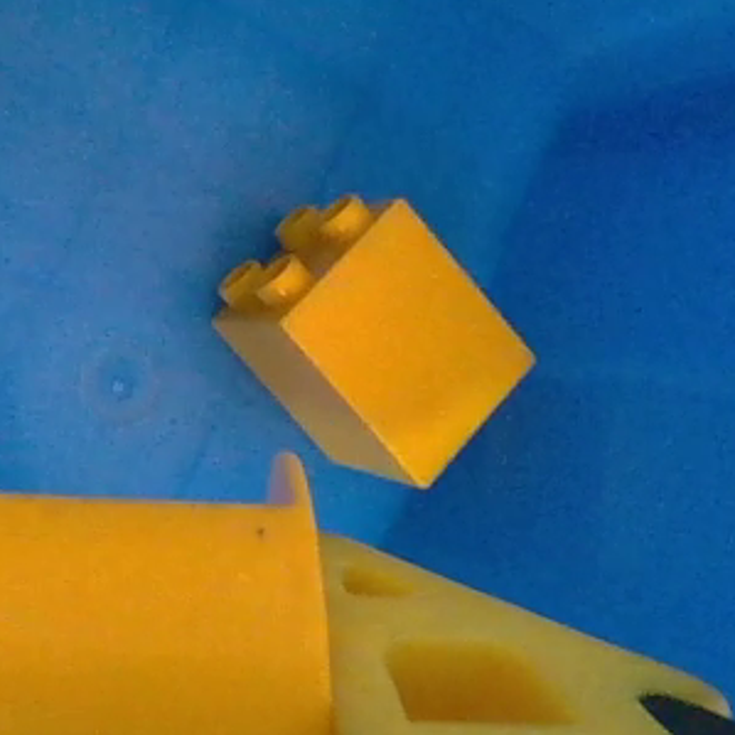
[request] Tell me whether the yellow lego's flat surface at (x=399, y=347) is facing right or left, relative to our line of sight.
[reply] right
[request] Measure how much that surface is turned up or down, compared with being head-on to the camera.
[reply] 4° up
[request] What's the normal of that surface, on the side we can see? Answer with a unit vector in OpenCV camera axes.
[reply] (0.50, -0.04, -0.87)
